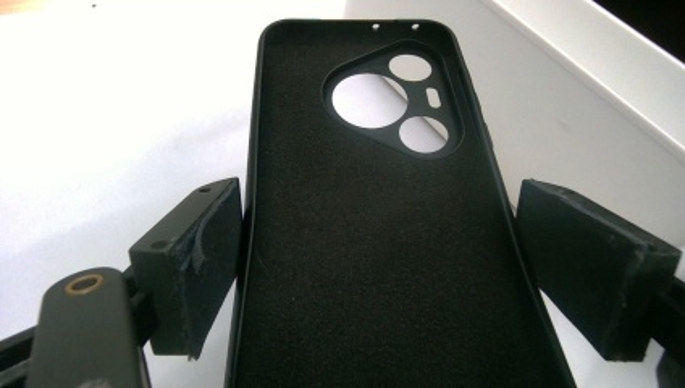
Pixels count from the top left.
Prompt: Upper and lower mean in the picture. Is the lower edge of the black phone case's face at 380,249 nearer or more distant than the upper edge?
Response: Nearer

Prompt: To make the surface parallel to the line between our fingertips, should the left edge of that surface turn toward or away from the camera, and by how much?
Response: Turn it away from the camera by 2°

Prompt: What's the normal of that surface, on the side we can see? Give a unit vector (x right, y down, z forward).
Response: (0.04, -0.45, -0.89)

